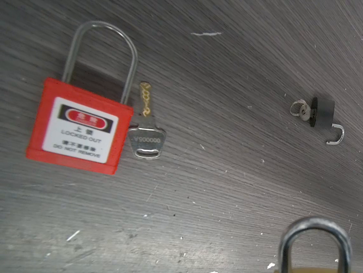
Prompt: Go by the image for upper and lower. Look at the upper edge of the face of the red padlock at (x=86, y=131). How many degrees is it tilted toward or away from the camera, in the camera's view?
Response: Toward the camera by 7 degrees.

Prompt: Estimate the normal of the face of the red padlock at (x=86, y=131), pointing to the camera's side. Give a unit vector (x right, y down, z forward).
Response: [0.14, 0.12, -0.98]

